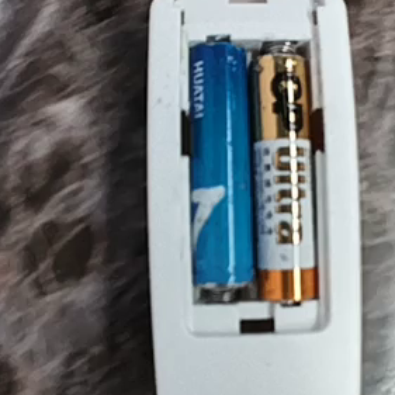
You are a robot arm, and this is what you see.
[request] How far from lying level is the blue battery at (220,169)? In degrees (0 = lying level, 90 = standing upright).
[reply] 1 degree
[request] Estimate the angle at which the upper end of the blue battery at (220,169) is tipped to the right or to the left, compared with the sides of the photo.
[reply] left by 1 degree
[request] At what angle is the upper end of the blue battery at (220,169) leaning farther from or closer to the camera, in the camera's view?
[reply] farther by 7 degrees
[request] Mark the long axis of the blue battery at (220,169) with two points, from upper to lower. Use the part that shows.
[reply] (218,39) and (224,298)
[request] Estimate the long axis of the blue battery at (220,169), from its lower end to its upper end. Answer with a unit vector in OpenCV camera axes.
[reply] (-0.02, -1.00, 0.06)
